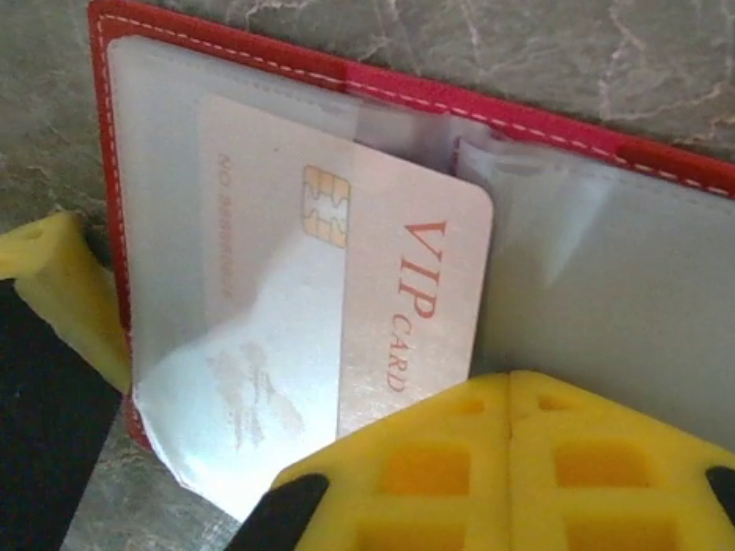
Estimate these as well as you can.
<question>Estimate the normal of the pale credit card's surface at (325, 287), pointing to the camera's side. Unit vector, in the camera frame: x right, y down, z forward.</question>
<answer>(-0.60, 0.38, -0.71)</answer>
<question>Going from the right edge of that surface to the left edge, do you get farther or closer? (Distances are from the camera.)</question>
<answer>Farther</answer>
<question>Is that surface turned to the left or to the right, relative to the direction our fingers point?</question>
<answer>Left</answer>
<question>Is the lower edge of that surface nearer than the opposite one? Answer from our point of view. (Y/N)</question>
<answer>N</answer>
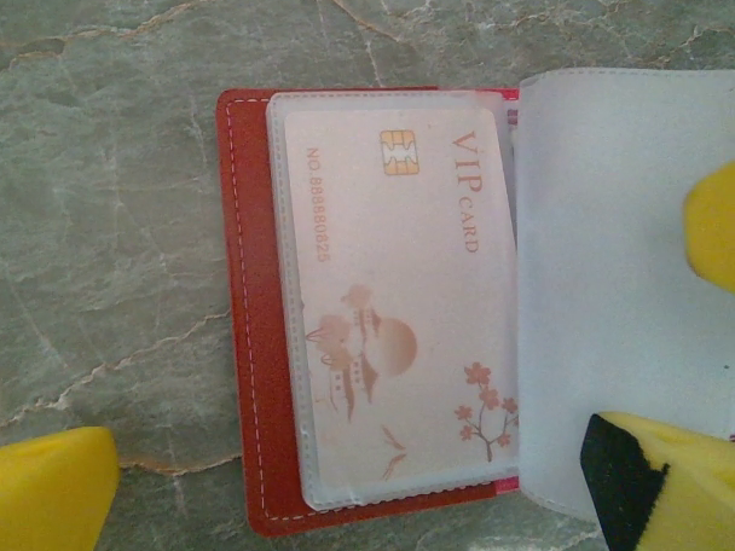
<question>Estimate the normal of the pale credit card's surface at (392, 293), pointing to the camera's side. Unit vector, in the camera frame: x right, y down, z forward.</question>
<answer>(0.23, -0.13, -0.97)</answer>
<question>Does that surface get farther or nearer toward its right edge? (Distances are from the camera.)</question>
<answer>Farther</answer>
